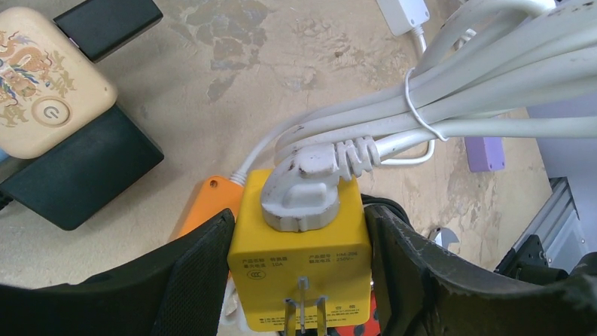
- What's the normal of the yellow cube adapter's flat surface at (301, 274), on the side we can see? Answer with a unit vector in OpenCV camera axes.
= [0.00, 0.51, -0.86]
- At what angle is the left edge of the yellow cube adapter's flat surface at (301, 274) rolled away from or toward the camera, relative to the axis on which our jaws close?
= Toward the camera by 3°.
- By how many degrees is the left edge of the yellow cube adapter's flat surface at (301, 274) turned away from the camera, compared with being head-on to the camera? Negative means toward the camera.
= -1
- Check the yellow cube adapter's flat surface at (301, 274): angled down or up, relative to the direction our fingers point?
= Up.
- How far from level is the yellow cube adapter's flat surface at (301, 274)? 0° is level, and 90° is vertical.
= 47°.
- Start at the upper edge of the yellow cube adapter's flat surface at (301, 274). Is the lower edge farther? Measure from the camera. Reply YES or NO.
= YES
